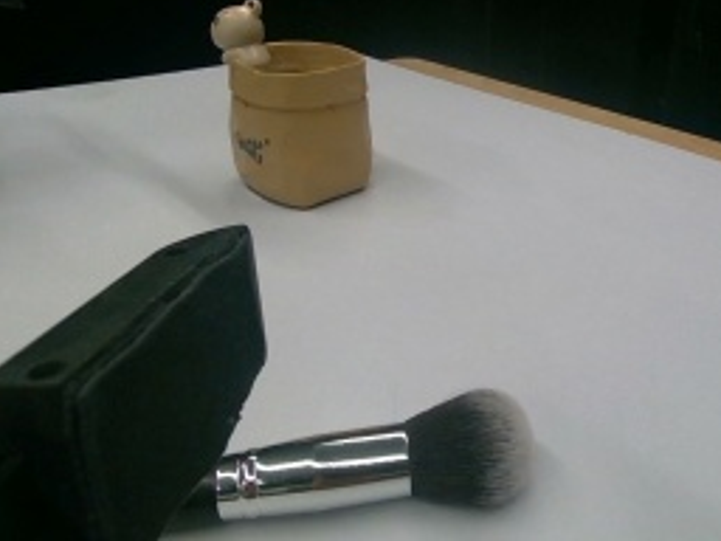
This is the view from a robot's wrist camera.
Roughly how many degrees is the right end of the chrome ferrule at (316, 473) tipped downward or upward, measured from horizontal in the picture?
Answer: up by 9°
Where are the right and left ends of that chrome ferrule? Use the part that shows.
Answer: (408, 458) and (214, 490)
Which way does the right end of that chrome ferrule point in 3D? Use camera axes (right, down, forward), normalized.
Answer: [0.99, -0.10, -0.04]
